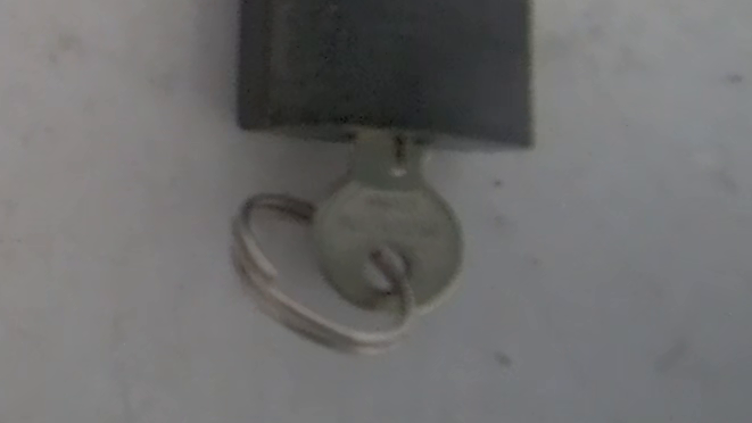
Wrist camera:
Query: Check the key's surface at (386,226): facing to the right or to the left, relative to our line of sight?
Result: to the right
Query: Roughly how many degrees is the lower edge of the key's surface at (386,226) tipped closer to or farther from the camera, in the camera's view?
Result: 1° farther from the camera
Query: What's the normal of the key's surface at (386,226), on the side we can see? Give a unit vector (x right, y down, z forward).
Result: x=0.45, y=0.00, z=-0.89
